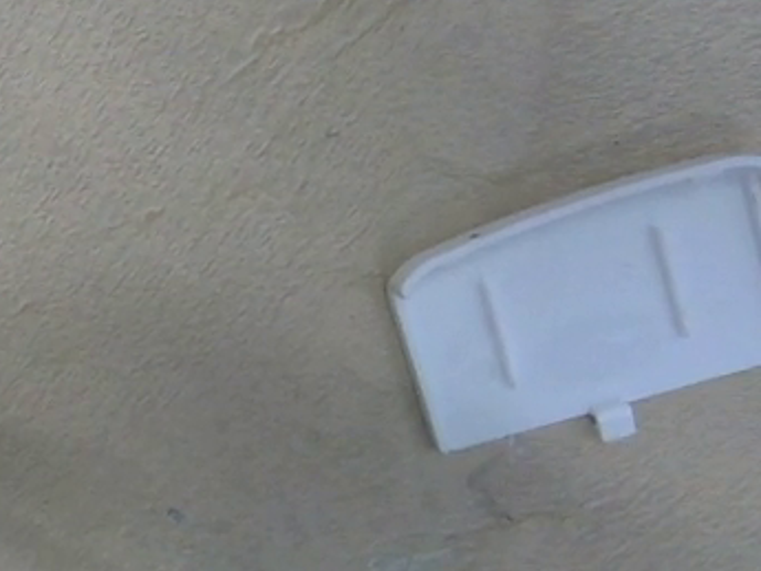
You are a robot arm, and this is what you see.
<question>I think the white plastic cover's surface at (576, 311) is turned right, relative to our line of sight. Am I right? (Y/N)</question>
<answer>Y</answer>
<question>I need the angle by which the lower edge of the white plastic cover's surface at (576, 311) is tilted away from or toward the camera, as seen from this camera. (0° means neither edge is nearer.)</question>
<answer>19 degrees away from the camera.</answer>
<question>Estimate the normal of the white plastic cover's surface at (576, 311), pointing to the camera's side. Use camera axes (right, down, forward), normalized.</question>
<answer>x=0.34, y=0.27, z=-0.90</answer>
